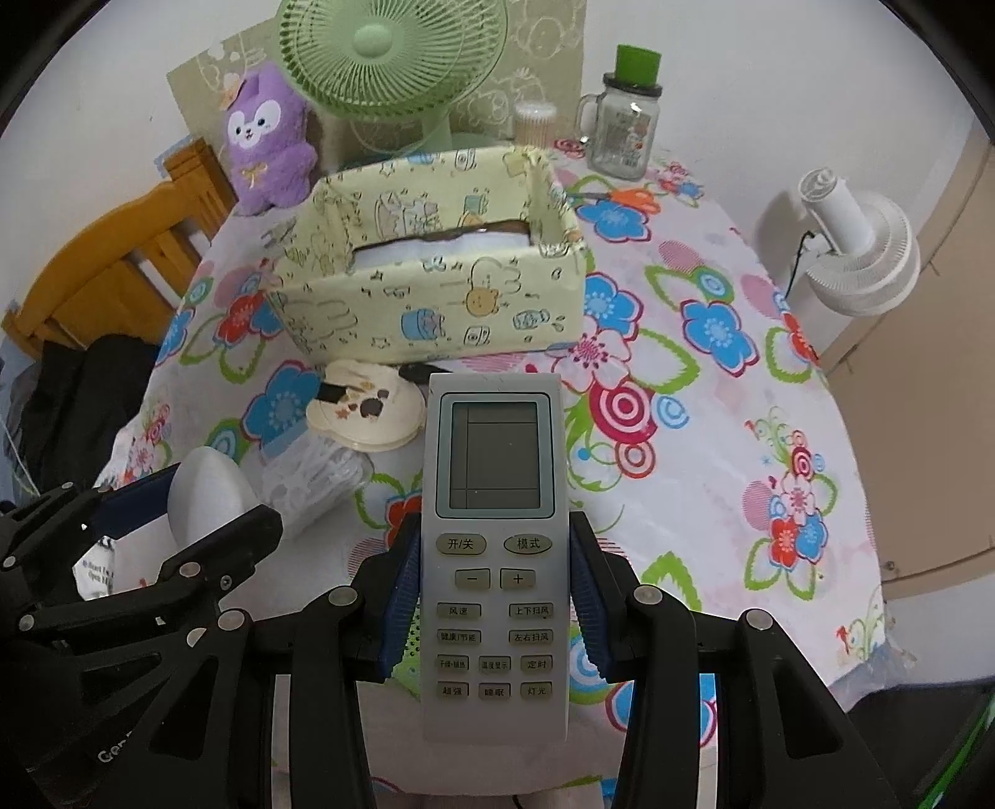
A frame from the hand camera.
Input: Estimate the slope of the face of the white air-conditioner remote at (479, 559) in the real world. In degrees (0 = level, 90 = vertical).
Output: 4°
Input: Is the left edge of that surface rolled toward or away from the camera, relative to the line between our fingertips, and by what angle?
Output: Away by 1°
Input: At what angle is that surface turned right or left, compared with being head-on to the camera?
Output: Left by 3°
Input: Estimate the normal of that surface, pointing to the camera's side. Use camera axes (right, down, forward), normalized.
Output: x=-0.01, y=-0.40, z=-0.92
